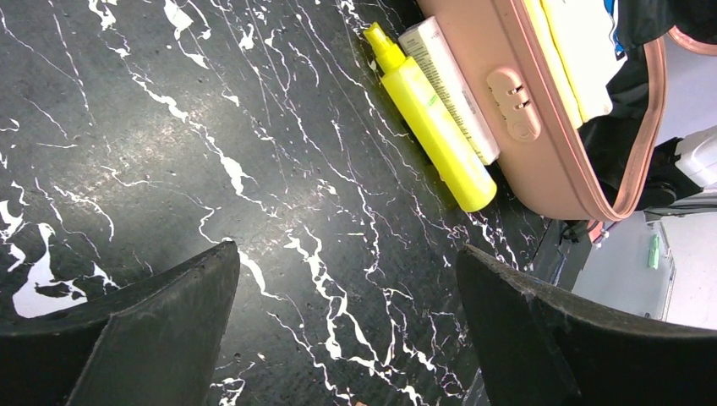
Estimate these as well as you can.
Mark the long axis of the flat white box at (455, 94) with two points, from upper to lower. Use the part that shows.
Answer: (416, 24) and (493, 162)
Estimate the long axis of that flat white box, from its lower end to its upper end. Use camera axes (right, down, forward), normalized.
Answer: [-0.56, -0.75, -0.35]
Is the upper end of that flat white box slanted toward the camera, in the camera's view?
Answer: Yes
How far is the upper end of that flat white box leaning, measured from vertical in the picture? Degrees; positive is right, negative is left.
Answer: -29
